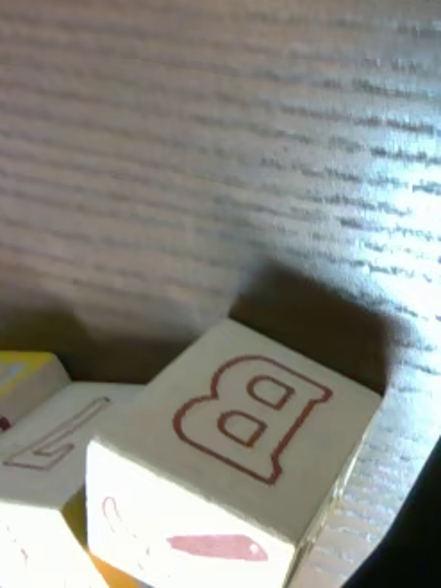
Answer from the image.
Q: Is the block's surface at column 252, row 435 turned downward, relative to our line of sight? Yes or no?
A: No.
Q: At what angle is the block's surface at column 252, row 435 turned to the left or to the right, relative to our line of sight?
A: To the right by 5 degrees.
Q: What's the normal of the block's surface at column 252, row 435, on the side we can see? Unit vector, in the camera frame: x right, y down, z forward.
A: x=0.06, y=-0.71, z=-0.70
